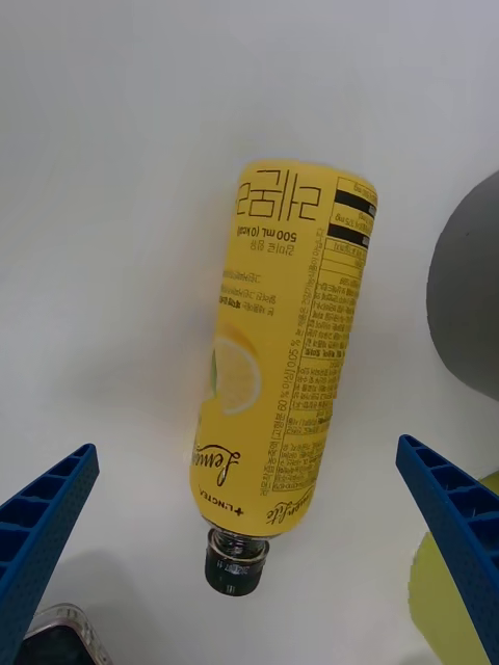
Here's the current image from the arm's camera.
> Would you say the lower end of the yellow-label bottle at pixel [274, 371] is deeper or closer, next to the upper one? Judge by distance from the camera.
Deeper.
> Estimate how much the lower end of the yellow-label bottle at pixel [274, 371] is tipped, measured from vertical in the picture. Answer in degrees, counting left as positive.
11
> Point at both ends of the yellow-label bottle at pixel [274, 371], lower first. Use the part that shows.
[231, 594] and [314, 163]
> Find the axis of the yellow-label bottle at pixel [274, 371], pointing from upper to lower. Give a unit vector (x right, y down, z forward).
(-0.18, 0.97, 0.14)
